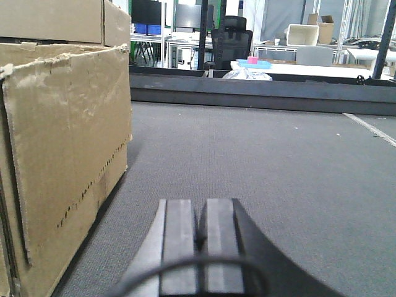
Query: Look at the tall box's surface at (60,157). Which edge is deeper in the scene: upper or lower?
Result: lower
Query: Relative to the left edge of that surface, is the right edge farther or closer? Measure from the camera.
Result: farther
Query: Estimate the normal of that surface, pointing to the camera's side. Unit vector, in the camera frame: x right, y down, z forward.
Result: (1.00, 0.08, -0.01)
